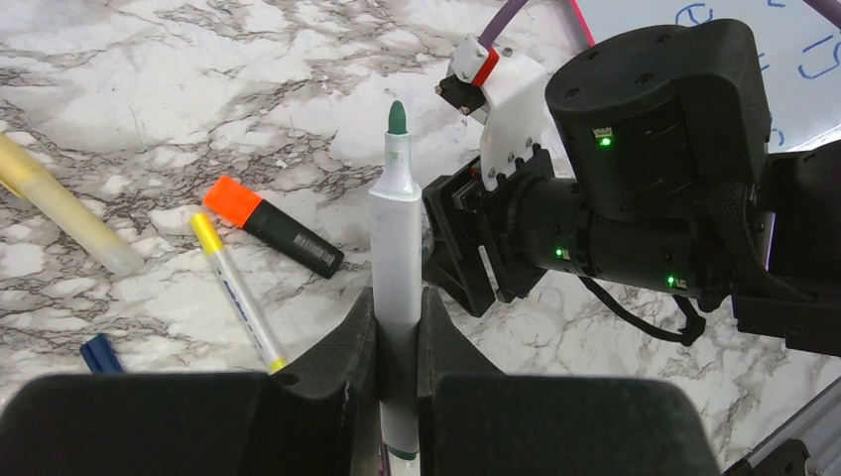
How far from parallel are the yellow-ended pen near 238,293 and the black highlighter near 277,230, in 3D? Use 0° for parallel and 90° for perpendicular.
31 degrees

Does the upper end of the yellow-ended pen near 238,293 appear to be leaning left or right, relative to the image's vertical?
Left

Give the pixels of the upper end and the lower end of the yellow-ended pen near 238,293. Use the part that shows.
195,214 and 280,369

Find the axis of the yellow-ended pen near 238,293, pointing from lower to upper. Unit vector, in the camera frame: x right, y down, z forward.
[-0.49, -0.87, 0.03]

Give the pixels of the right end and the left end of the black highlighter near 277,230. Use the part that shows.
339,267 and 210,189

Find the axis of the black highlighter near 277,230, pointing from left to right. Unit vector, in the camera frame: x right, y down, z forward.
[0.81, 0.54, 0.22]

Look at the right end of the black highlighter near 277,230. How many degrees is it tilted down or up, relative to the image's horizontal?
Down by 31 degrees

